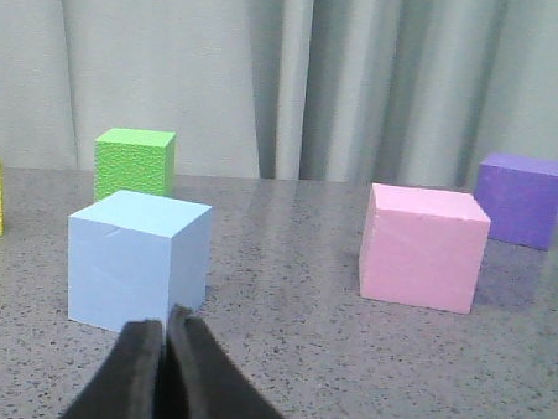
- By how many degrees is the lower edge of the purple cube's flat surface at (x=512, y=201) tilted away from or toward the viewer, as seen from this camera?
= Away from the viewer by 13°.
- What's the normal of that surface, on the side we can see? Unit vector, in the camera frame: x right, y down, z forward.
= [-0.43, 0.23, -0.88]
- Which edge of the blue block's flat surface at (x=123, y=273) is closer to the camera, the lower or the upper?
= The upper edge.
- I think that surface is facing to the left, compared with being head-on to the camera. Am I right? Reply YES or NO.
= YES
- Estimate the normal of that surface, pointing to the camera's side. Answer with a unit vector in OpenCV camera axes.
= [-0.23, 0.27, -0.94]
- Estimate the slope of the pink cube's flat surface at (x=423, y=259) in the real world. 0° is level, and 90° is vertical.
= 90°.
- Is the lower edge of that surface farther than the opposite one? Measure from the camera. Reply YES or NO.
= YES
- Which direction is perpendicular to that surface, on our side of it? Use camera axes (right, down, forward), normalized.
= [-0.12, 0.28, -0.95]
